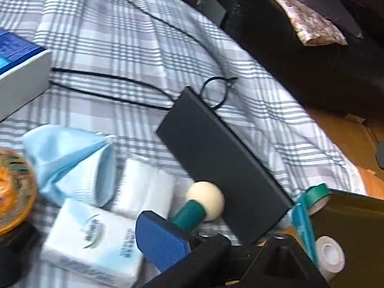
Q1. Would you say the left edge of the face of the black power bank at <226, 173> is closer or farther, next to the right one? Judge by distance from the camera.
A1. Farther.

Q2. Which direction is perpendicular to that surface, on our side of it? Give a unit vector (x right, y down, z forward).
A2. (-0.53, 0.04, -0.85)

